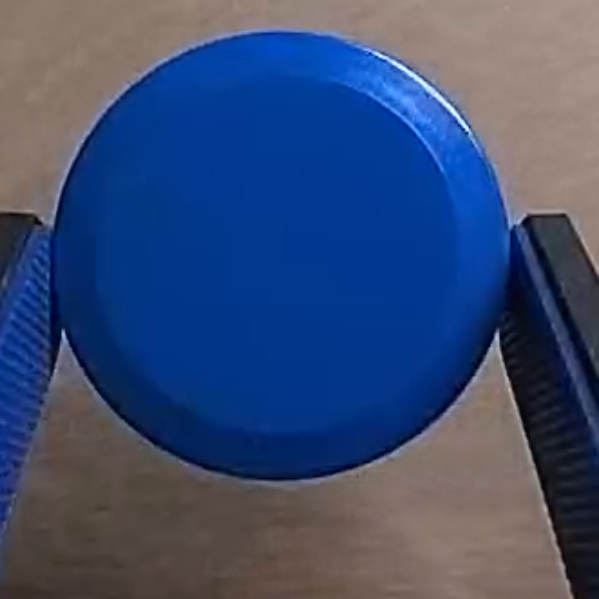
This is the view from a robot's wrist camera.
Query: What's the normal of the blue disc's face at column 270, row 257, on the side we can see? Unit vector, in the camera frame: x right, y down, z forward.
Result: (-0.02, 0.00, -1.00)
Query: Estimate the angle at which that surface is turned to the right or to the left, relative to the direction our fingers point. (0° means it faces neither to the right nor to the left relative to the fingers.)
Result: To the left by 3°.
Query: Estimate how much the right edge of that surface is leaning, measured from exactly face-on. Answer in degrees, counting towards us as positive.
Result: 3
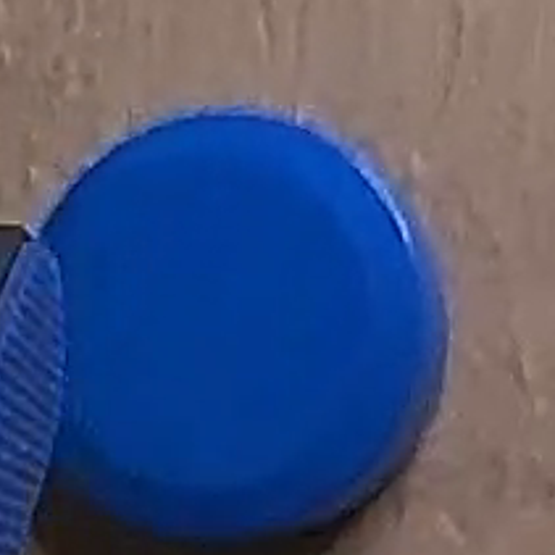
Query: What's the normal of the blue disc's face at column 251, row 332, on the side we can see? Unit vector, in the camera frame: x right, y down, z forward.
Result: (-0.36, -0.12, -0.92)
